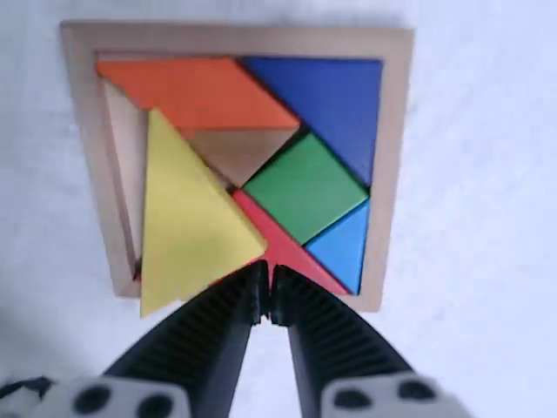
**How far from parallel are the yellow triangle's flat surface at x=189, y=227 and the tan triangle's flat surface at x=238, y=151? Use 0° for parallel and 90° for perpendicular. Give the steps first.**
Normal (right, down, forward): x=-0.13, y=0.40, z=-0.91
Other normal: x=-0.10, y=0.42, z=-0.90
Result: 2°

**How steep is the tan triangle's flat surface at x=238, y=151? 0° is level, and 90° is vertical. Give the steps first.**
Normal (right, down, forward): x=-0.10, y=0.42, z=-0.90
Up: x=-0.11, y=0.44, z=-0.89
Result: 1°

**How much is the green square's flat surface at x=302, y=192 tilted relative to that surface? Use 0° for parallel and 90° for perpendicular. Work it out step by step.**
Normal (right, down, forward): x=-0.09, y=0.41, z=-0.91
Other normal: x=-0.10, y=0.42, z=-0.90
Result: 0°

